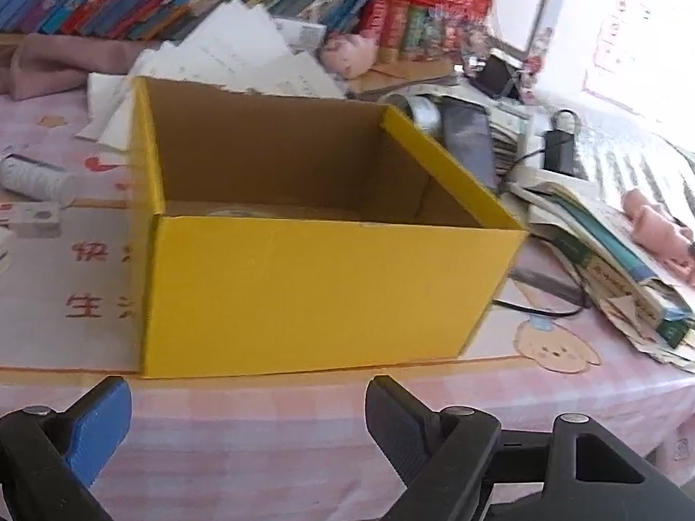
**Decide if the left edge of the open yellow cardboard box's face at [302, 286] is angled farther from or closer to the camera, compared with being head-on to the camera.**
Closer

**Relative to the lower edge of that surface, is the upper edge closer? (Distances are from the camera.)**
Yes

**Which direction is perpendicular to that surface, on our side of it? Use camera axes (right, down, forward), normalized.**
(0.37, 0.61, -0.70)

